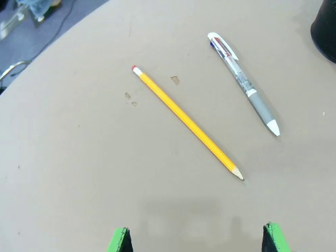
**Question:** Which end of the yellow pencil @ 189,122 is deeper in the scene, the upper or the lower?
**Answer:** upper

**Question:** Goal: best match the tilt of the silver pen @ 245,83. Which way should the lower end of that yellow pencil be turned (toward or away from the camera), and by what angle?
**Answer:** turn it toward the camera by 1 degree

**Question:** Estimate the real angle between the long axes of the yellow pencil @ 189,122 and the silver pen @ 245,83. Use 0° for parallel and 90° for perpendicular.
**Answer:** 16 degrees

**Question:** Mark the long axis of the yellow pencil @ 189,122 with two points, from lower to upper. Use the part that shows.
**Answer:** 244,180 and 132,66

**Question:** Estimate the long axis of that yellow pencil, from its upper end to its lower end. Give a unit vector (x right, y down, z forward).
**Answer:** (0.64, 0.68, -0.37)

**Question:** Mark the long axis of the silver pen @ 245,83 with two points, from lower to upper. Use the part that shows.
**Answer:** 277,136 and 210,32

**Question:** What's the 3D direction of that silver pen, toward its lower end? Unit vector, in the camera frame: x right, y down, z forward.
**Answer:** (0.40, 0.84, -0.36)

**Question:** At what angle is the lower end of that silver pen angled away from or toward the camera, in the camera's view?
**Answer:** toward by 23 degrees

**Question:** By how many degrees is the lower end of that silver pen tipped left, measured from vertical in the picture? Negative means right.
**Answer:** -32

